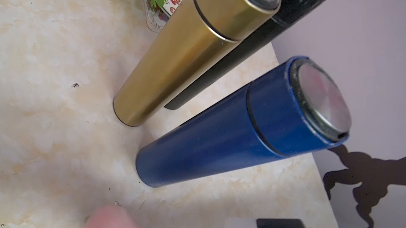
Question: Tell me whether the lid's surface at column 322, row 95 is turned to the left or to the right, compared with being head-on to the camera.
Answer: right

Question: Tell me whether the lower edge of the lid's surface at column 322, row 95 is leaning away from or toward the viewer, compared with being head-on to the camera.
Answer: toward

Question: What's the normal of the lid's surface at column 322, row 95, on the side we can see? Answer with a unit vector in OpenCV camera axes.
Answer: (0.63, -0.43, -0.65)

